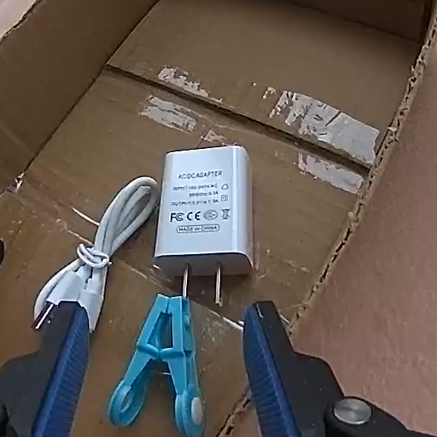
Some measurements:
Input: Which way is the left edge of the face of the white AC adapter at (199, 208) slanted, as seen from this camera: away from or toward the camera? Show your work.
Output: Normal (right, down, forward): [-0.19, -0.43, -0.88]
Result: Away from the camera.
